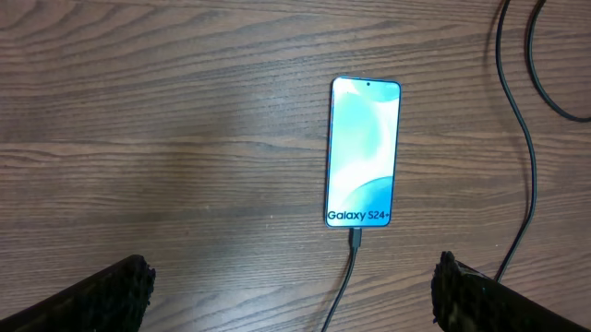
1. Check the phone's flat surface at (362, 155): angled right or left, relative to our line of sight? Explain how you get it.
Normal (right, down, forward): x=0.16, y=0.12, z=-0.98
Result: Right
